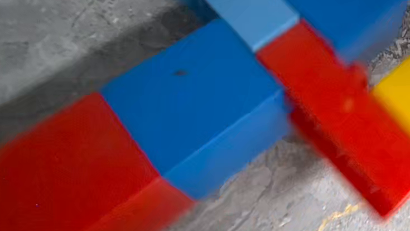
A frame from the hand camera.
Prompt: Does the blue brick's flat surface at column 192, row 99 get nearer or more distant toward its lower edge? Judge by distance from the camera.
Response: Nearer

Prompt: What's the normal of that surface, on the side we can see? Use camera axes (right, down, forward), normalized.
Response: (-0.29, -0.38, -0.88)

